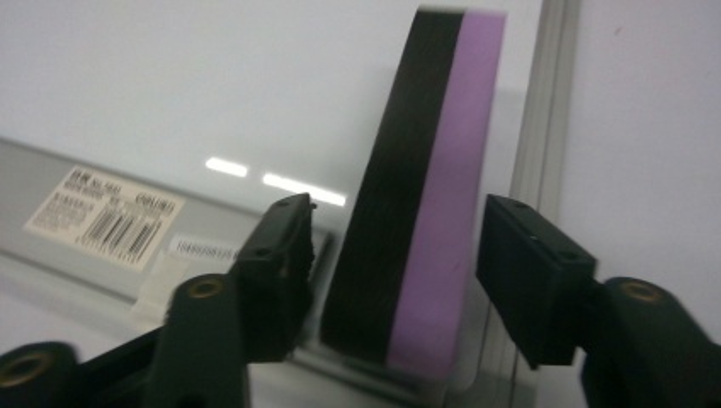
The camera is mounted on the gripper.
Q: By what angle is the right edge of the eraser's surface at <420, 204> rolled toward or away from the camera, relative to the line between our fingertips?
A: 7° toward
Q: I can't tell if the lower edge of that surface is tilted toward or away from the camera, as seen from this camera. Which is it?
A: toward
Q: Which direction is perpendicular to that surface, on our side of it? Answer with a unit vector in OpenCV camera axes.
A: x=-0.11, y=-0.41, z=-0.91
